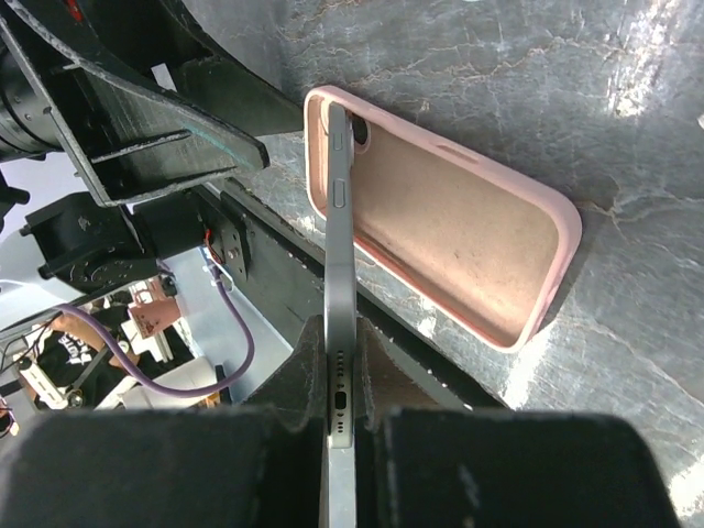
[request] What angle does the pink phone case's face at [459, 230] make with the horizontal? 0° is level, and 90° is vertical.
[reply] 1°
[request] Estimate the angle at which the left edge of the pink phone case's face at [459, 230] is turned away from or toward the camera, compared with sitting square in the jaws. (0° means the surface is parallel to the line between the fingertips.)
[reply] Away by 50°
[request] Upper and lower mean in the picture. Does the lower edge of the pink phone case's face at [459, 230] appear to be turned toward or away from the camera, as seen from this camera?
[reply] Away
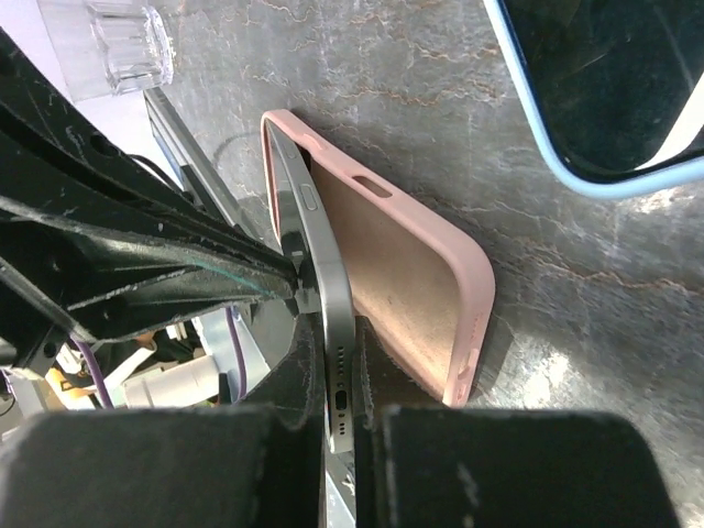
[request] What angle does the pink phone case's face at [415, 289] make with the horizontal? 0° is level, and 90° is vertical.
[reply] 8°
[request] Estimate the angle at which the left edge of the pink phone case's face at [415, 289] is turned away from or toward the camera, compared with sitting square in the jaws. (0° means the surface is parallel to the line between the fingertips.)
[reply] Away by 59°
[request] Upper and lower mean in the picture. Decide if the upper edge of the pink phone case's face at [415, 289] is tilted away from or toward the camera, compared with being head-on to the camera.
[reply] Toward
